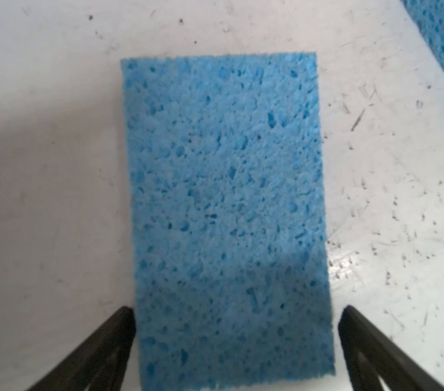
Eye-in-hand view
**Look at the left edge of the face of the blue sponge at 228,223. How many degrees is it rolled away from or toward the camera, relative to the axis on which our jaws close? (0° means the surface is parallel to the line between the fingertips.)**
3 deg toward the camera

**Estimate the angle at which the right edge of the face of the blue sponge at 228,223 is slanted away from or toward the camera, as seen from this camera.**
2 deg away from the camera

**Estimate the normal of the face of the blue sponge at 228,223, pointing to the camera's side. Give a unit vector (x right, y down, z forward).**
[0.00, -0.02, -1.00]

